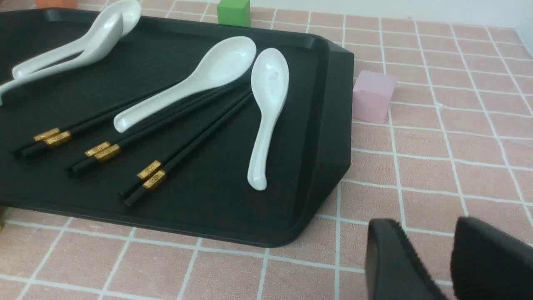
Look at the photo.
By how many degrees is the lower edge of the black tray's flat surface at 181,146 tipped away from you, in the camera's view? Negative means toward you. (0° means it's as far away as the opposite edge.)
-47
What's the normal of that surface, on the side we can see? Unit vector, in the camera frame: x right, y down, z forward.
[0.00, -0.71, -0.70]
